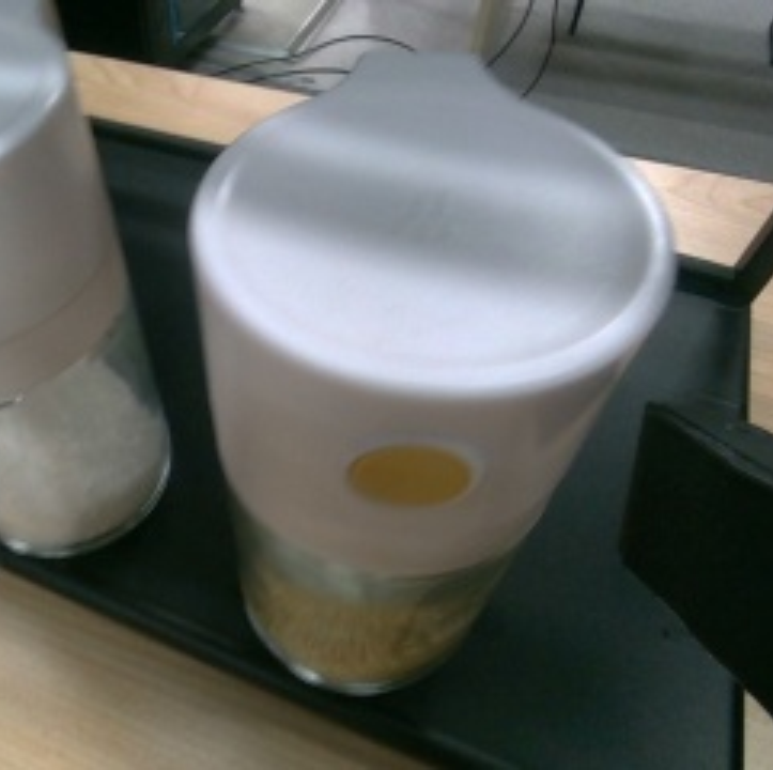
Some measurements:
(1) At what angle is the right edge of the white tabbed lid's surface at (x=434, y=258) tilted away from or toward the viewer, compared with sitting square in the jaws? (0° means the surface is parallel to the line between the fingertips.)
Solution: 4° toward the viewer.
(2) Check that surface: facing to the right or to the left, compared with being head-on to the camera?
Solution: To the right.
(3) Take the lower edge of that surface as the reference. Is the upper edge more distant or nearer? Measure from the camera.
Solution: More distant.
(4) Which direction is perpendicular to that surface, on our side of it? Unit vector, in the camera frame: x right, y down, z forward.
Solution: (0.10, -0.59, -0.80)
